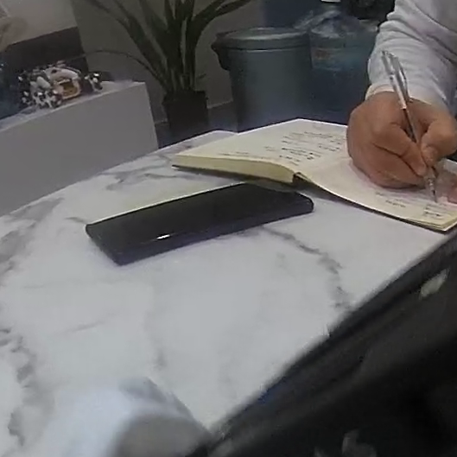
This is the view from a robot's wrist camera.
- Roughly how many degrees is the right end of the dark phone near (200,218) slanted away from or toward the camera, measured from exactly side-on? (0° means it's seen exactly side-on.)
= 19 deg away
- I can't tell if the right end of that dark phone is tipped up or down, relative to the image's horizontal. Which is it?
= up
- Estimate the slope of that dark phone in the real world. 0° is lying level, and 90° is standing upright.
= 1 deg
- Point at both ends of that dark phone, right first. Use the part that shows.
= (310,194) and (91,248)
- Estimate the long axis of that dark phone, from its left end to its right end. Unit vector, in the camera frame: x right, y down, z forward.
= x=0.90, y=-0.24, z=0.35
